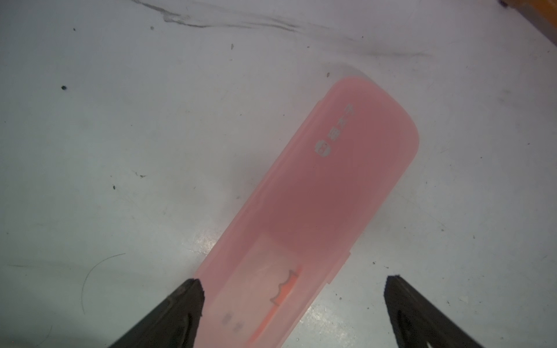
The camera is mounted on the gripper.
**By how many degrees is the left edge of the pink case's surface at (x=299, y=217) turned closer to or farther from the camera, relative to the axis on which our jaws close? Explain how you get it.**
Normal (right, down, forward): x=0.04, y=0.04, z=-1.00
Line between the fingertips: x=1.00, y=0.00, z=-0.04
Result: closer to the camera by 5°

